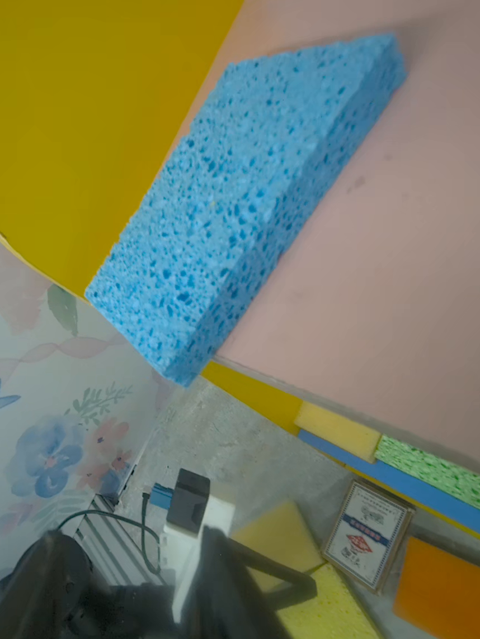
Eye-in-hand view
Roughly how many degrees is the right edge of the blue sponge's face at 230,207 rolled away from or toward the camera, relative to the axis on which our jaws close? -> Toward the camera by 44 deg.
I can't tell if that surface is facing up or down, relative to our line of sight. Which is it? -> Up.
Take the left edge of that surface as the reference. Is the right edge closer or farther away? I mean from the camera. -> Closer.
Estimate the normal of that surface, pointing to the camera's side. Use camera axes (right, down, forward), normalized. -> x=-0.49, y=-0.43, z=-0.76
